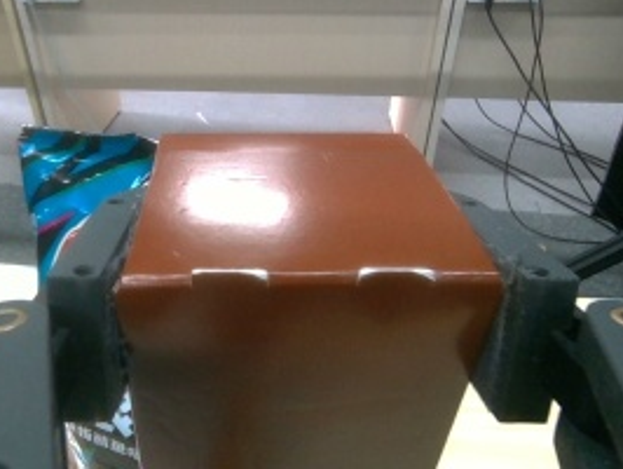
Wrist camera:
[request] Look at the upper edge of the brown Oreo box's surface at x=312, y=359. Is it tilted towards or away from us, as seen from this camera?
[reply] towards
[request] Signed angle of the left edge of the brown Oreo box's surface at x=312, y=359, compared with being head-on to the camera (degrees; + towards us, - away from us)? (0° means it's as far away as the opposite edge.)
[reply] 12
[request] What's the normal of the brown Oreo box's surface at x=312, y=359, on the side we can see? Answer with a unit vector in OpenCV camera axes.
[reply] [0.15, 0.56, -0.81]
